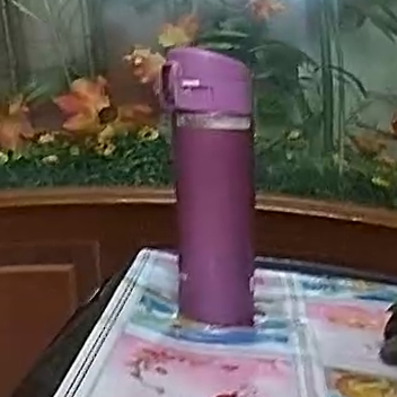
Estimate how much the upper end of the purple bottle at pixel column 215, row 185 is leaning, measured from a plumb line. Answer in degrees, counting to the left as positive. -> 4
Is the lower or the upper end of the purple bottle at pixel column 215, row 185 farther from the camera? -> the lower end
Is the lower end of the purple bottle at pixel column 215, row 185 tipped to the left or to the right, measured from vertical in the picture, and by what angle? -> to the right by 2°
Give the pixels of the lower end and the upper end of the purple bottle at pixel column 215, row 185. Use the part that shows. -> column 217, row 326 and column 206, row 48
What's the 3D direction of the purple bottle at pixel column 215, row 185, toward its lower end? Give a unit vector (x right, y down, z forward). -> x=0.00, y=0.99, z=0.16
